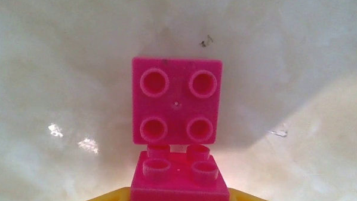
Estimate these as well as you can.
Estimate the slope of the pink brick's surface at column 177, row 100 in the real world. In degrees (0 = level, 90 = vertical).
4°
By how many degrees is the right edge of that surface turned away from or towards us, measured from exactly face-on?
away by 4°
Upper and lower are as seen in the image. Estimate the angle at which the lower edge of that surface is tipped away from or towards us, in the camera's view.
away by 10°
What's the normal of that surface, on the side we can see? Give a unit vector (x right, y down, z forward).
[0.07, 0.17, -0.98]
